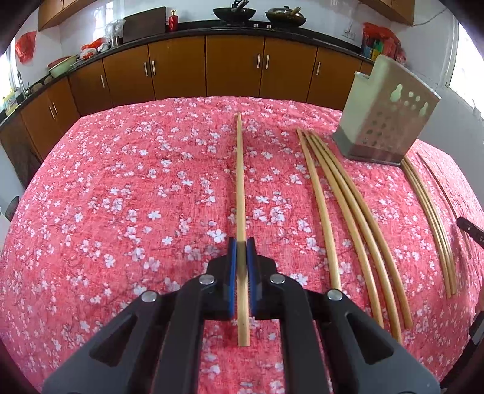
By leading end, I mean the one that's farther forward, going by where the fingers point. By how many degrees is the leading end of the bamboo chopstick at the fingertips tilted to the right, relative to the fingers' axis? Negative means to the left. -1
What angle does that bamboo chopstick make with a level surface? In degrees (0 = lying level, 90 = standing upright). 1°.
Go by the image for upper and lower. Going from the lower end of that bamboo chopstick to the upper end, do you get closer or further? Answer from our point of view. Further.
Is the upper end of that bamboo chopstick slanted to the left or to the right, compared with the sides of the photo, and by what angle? 1° to the left.
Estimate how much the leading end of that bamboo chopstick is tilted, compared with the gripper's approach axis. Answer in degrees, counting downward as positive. -36
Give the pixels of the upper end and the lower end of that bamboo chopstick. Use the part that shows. <238, 112> and <243, 346>
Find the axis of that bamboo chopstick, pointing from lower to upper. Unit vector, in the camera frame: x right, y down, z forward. (-0.02, -0.78, 0.63)
